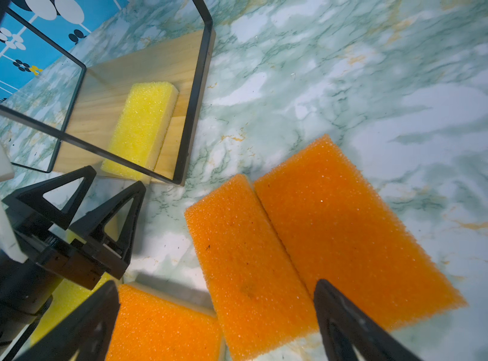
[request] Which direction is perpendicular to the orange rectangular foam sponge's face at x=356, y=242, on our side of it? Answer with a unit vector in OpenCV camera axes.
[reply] [-0.33, -0.25, -0.91]
